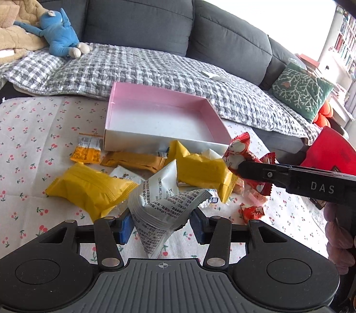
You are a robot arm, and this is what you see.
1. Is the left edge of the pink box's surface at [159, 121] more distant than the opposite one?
no
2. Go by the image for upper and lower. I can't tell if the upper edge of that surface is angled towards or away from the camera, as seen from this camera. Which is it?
away from the camera
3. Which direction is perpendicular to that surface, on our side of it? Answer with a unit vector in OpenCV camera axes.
x=0.33, y=-0.67, z=-0.66
